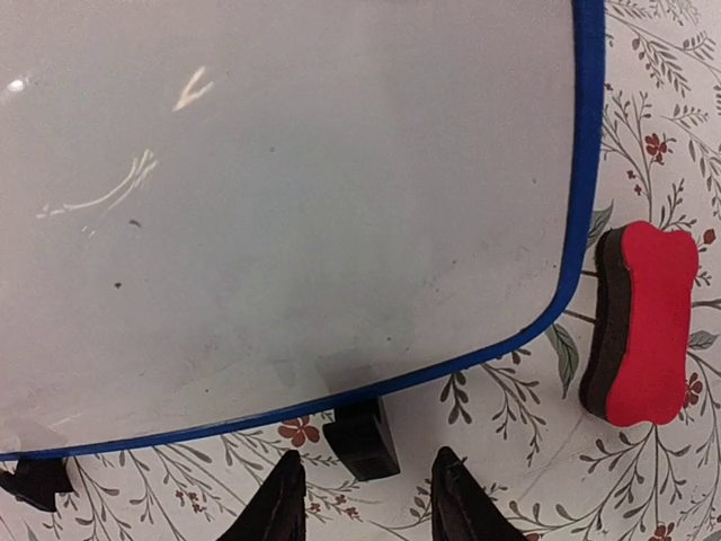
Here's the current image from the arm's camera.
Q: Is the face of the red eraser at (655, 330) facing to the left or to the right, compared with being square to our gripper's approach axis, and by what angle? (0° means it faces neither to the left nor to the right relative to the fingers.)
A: 2° left
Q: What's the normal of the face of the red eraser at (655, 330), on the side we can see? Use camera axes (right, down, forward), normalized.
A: (-0.05, -0.08, -1.00)
